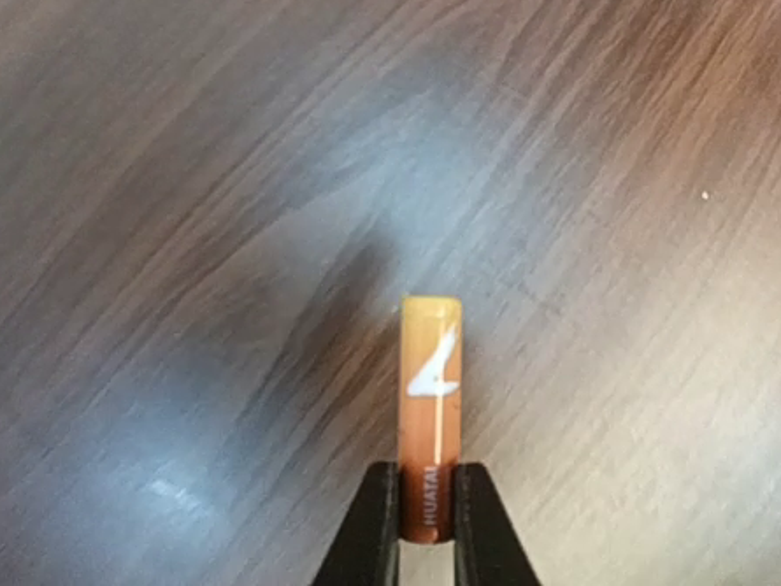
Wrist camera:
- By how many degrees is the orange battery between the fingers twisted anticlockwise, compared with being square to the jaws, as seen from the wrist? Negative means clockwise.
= -2
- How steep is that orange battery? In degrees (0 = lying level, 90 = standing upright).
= 0°
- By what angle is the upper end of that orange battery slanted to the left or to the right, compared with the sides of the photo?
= 2° to the right
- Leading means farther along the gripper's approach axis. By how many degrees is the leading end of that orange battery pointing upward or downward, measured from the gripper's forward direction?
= 55° upward
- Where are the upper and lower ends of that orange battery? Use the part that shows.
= (434, 297) and (423, 542)
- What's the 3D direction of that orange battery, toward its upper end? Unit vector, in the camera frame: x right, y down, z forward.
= [0.05, -1.00, 0.01]
